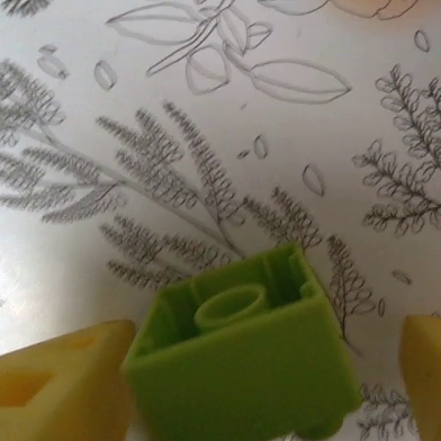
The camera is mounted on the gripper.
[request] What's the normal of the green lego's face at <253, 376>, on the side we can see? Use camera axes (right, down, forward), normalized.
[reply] [-0.04, 0.26, -0.96]
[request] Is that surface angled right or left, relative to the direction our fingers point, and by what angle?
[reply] right by 3°
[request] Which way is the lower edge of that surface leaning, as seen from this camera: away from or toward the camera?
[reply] away from the camera
